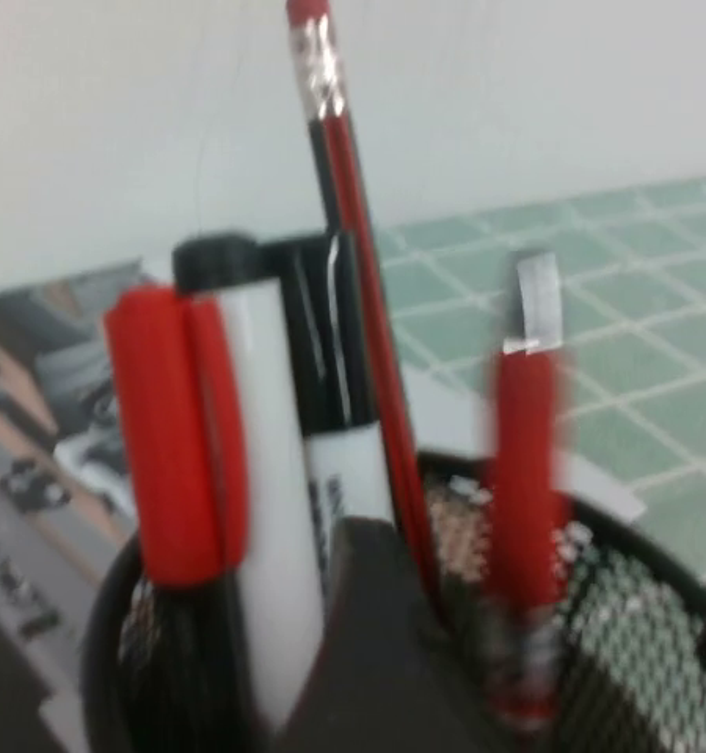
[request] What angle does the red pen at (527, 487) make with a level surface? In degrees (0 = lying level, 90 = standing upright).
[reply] 61 degrees
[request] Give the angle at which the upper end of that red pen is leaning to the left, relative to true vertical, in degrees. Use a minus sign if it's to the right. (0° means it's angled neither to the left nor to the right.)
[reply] 16
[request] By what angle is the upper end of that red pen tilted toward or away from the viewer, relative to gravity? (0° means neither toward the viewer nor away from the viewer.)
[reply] away by 26 degrees
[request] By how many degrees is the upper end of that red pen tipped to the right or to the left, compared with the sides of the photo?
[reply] right by 2 degrees
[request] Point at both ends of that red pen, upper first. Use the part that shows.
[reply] (535, 251) and (521, 734)
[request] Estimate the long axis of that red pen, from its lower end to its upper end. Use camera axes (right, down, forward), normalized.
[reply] [0.02, -1.00, -0.04]
